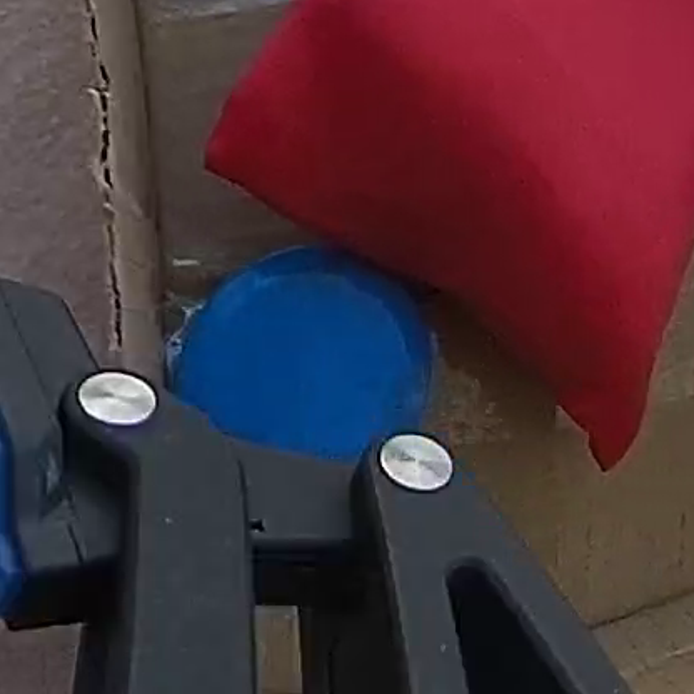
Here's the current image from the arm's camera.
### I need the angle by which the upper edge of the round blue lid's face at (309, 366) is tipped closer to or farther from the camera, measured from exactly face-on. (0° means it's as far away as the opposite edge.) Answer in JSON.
{"direction": "closer", "degrees": 2}

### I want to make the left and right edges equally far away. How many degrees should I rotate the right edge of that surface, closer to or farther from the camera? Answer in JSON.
{"turn": "closer", "degrees": 5}

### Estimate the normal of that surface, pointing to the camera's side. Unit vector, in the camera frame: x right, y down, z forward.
(0.12, 0.02, -0.99)

